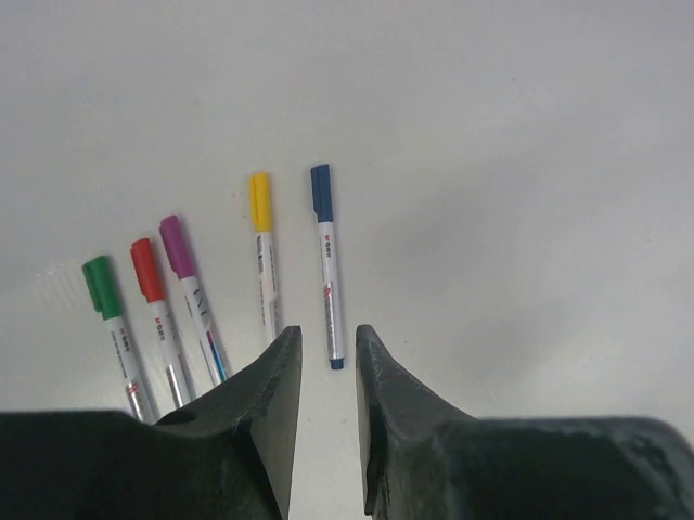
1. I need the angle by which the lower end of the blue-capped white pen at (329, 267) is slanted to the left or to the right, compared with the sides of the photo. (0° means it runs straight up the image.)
5 degrees to the right
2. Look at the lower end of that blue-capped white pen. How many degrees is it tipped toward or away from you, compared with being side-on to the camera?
0 degrees
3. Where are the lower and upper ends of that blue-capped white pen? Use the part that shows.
(338, 369) and (320, 164)
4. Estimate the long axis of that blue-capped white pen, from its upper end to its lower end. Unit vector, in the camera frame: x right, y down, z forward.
[0.09, 1.00, -0.02]
